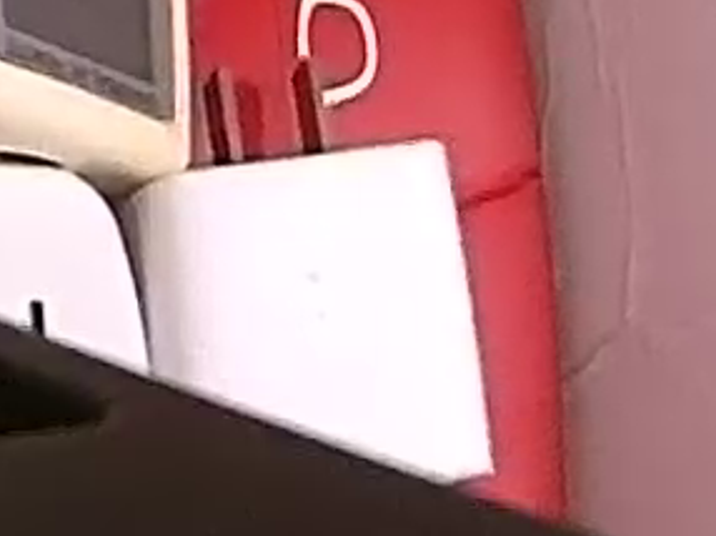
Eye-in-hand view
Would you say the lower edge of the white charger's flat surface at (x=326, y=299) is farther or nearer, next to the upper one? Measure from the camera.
Nearer

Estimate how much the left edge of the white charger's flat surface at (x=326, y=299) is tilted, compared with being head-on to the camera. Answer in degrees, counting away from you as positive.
-36

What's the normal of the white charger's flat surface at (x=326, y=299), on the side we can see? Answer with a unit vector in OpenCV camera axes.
(0.57, -0.31, -0.76)

